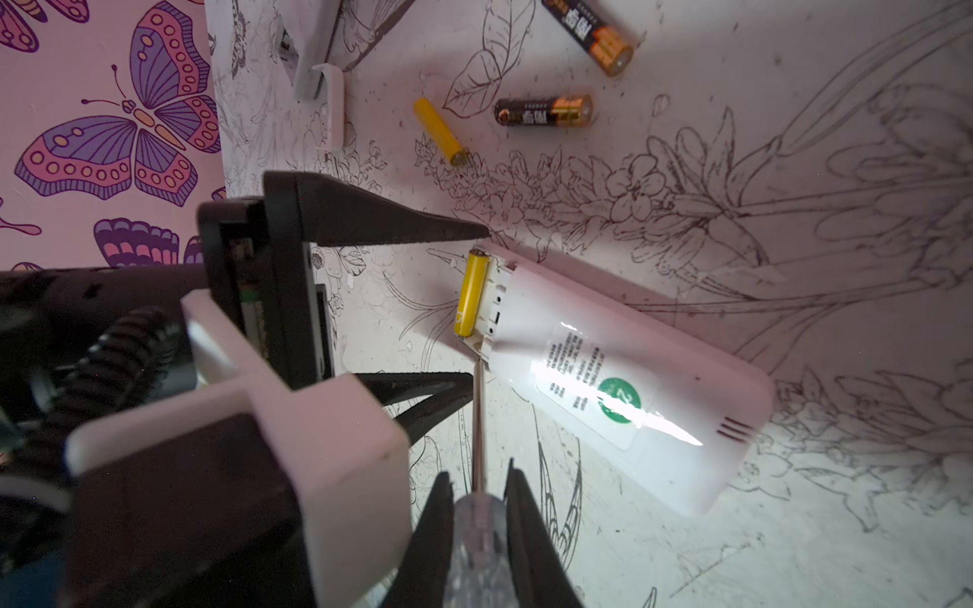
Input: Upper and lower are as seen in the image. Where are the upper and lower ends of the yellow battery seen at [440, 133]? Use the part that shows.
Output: [417, 100] and [462, 164]
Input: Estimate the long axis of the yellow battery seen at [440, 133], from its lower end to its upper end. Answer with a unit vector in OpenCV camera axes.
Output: (-0.53, -0.79, 0.30)
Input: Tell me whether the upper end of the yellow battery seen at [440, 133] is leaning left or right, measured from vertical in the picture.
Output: Left
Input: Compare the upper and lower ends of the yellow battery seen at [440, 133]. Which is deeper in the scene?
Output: Upper
